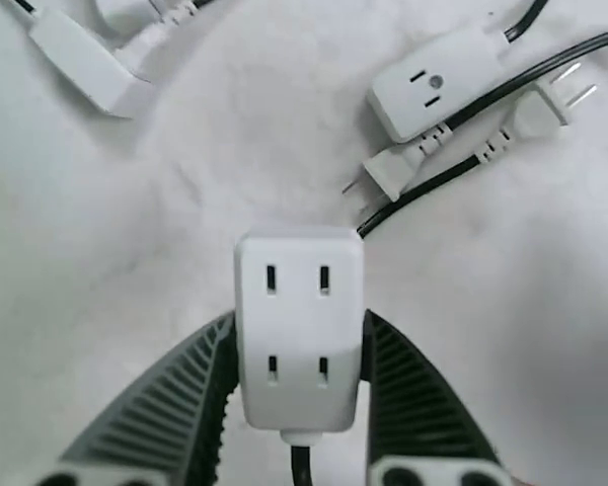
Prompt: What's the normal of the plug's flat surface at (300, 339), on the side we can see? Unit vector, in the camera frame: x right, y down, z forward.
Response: x=0.00, y=0.22, z=-0.97

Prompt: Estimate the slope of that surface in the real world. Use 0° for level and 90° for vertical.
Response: 4 degrees.

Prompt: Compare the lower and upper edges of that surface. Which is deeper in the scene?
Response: The lower edge.

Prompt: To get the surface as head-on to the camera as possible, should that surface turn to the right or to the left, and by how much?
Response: 0 degrees.

